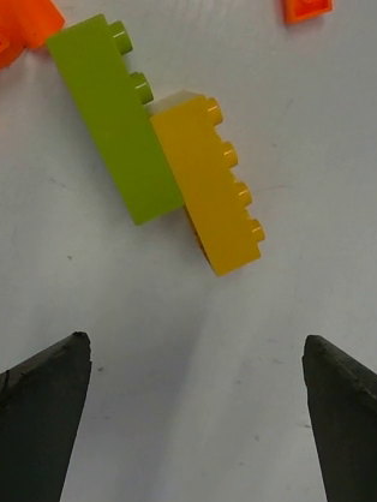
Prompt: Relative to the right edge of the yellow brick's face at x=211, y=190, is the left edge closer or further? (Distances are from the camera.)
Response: closer

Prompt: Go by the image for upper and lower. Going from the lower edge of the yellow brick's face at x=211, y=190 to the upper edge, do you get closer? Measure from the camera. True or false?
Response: true

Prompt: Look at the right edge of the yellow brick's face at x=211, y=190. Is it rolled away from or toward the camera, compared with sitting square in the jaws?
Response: away

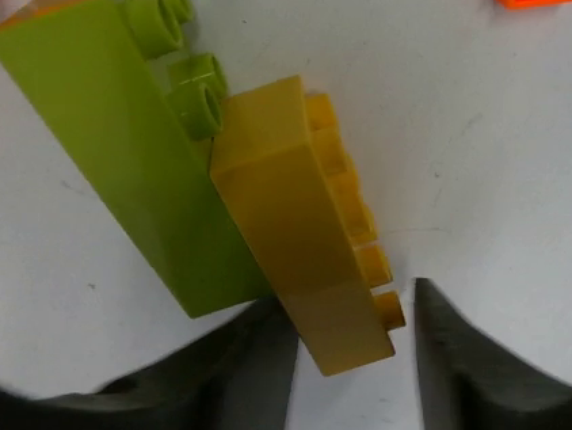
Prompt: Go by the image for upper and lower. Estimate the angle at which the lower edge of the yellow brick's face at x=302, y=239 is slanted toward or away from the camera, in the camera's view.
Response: 37 deg away

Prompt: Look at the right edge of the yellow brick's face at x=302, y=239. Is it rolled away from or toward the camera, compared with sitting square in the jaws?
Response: away

